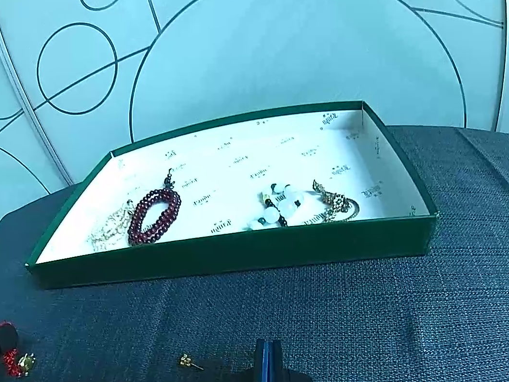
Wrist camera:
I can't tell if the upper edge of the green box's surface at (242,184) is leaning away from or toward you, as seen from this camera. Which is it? Away from me
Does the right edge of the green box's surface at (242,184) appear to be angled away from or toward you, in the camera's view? Toward me
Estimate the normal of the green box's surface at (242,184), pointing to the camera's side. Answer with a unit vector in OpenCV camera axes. [-0.21, -0.80, -0.56]
